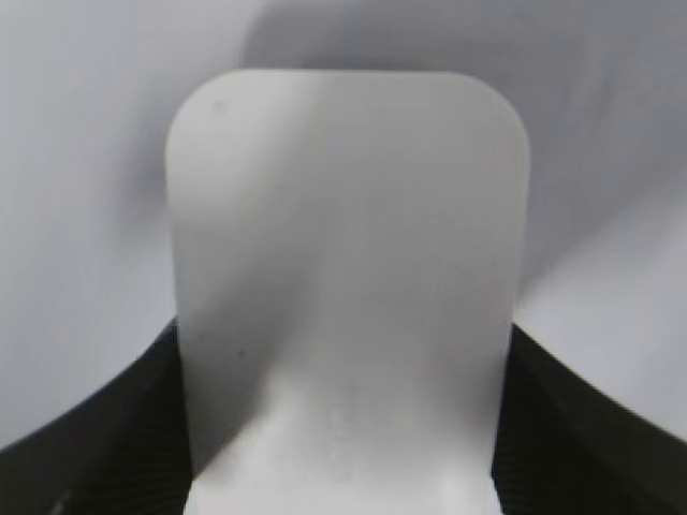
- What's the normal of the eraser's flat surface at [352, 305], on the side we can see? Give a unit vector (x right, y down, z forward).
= [0.01, 0.25, -0.97]
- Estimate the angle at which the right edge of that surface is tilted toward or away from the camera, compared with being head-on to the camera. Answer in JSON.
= {"direction": "away", "degrees": 1}
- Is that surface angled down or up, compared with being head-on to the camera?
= down
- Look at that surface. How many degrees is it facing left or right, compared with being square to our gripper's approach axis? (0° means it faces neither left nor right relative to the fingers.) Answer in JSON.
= {"direction": "left", "degrees": 1}
